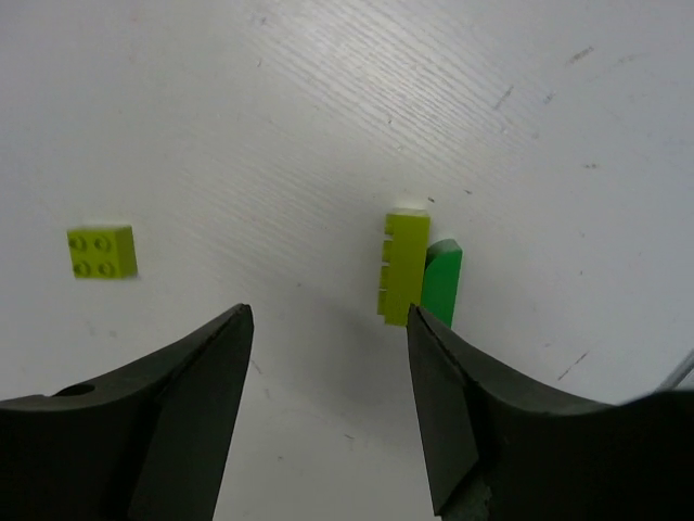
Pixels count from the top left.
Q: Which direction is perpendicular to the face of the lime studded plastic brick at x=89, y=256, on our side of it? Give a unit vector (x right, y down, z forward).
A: [-0.08, 0.19, -0.98]
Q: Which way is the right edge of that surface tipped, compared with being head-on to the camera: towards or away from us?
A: towards
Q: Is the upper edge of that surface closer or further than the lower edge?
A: closer
